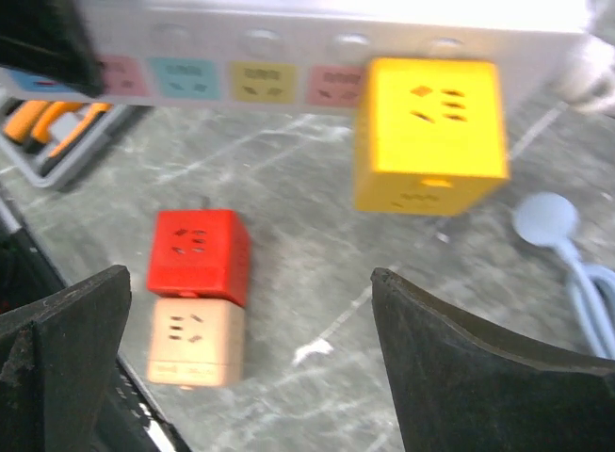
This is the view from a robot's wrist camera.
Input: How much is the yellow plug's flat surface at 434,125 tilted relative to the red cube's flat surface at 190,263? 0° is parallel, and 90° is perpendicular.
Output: 10 deg
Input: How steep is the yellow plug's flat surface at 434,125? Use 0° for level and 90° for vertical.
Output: 8 deg
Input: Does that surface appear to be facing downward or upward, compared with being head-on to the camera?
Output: up
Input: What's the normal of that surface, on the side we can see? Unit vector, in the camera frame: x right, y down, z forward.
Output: x=0.05, y=-0.25, z=-0.97
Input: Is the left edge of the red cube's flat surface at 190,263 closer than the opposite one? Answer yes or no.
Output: no
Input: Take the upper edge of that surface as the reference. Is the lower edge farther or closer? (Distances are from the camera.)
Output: closer
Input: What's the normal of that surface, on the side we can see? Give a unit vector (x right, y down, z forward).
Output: x=-0.09, y=-0.36, z=-0.93
